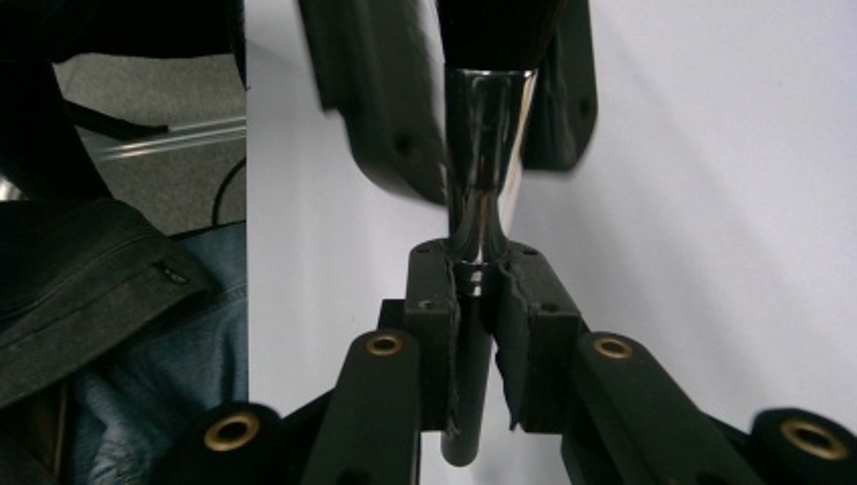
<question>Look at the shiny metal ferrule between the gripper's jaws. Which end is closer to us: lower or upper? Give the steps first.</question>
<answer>Ends: upper (488, 70); lower (472, 294)
Axis, lower to upper (right, down, forward): x=-0.01, y=-0.79, z=-0.62
Result: upper</answer>
